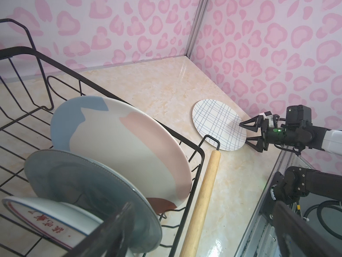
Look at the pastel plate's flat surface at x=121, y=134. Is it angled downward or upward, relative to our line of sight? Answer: downward
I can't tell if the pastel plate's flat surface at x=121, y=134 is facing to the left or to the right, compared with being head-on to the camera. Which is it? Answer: to the left
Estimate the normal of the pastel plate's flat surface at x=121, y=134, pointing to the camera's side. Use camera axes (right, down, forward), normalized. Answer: (-0.33, 0.51, -0.79)
